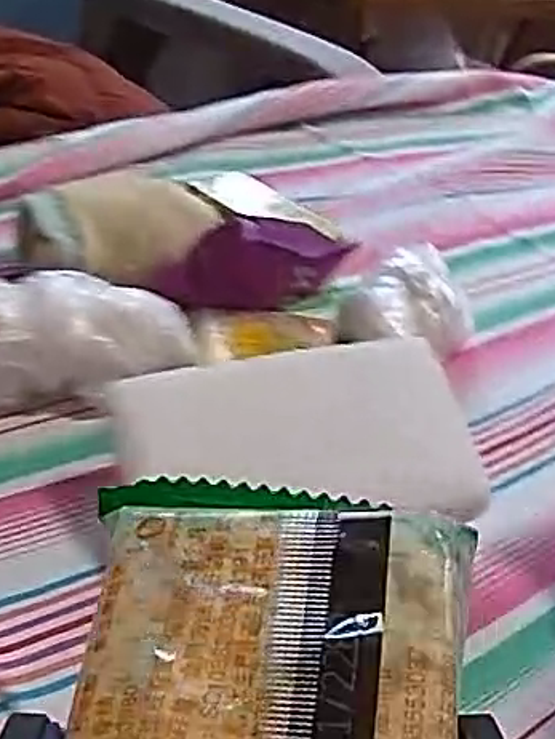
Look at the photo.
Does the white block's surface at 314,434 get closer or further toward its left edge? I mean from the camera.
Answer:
Closer.
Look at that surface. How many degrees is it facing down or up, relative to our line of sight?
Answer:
32° up.
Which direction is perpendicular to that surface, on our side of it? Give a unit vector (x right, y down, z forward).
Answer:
[0.22, -0.56, -0.80]
